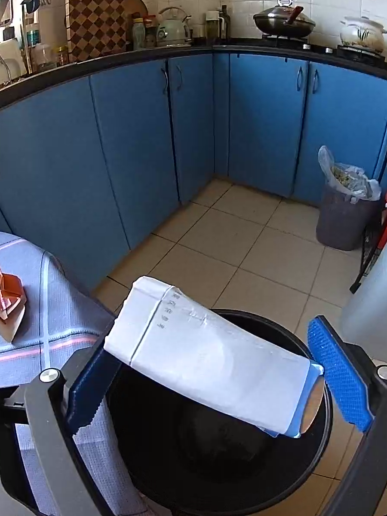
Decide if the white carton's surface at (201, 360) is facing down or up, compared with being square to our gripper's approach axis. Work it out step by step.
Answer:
Normal (right, down, forward): x=0.03, y=-0.36, z=-0.93
Fingers: x=0.08, y=-0.29, z=0.95
Result: Up
